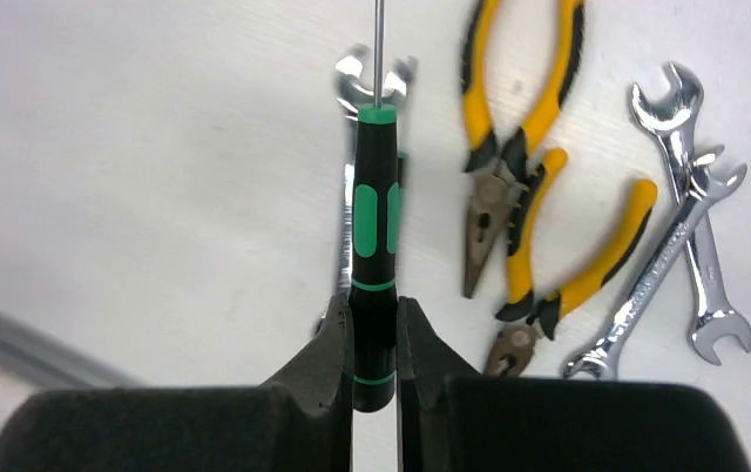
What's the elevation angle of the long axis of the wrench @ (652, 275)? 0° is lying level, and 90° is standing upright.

1°

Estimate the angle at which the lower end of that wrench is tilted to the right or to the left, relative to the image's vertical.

31° left

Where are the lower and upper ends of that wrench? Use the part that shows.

(583, 389) and (728, 149)

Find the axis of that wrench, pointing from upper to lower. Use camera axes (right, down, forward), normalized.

(-0.37, 0.89, 0.27)

